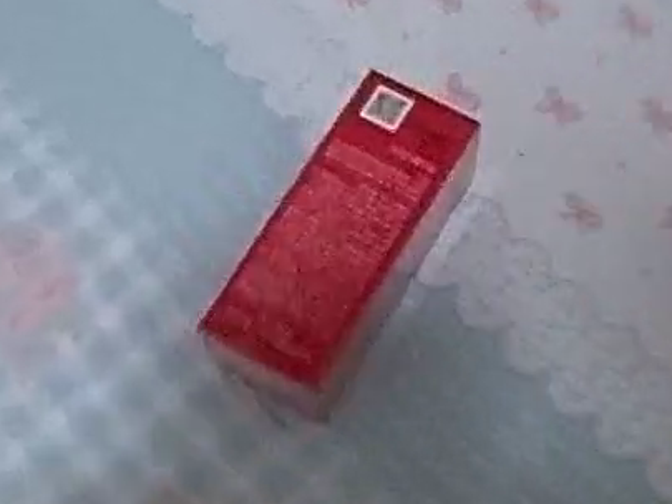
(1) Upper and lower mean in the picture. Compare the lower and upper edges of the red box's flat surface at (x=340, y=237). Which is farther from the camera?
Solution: the upper edge
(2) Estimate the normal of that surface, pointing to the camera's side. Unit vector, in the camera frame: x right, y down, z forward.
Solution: x=-0.06, y=-0.36, z=-0.93
